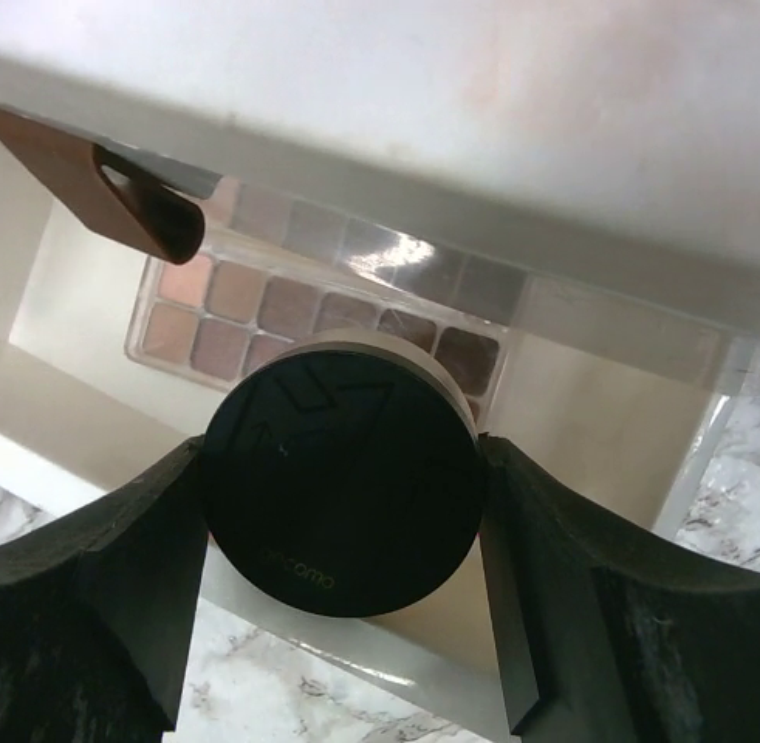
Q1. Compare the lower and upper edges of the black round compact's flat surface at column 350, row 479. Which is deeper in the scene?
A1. the lower edge

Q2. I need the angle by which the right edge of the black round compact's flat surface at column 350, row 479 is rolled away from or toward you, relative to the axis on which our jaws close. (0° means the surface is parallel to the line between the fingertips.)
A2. toward me by 5 degrees

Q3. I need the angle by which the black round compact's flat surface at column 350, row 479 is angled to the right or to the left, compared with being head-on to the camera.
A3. to the left by 9 degrees

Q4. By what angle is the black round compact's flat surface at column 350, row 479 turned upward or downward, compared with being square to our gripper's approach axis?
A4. upward by 39 degrees

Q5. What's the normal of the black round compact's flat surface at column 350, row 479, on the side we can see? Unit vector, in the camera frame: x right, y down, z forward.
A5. [-0.10, 0.18, -0.98]

